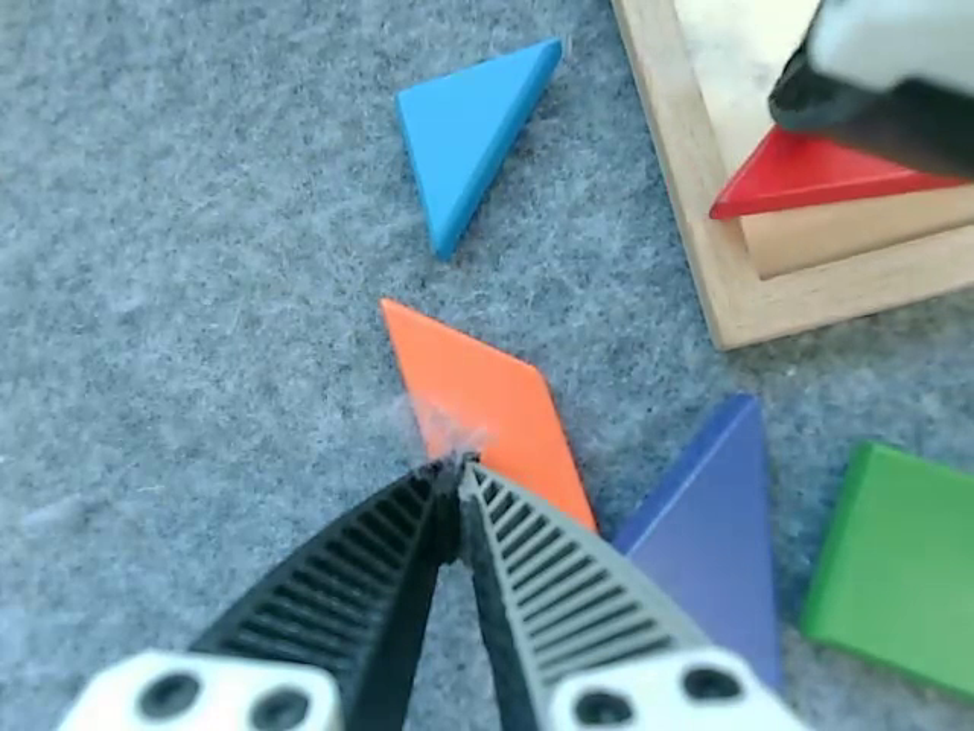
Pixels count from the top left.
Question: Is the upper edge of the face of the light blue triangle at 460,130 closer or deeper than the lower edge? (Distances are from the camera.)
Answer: Deeper.

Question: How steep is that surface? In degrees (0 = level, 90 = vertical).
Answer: 1 deg.

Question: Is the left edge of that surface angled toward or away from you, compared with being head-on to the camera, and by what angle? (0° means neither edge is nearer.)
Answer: 12 deg away.

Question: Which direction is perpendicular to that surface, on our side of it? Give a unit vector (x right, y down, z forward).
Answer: [-0.15, -0.07, -0.99]

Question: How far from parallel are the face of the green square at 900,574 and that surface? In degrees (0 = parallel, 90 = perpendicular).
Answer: 2 deg.

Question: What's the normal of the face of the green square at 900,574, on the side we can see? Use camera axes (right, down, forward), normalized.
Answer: [-0.17, -0.10, -0.98]

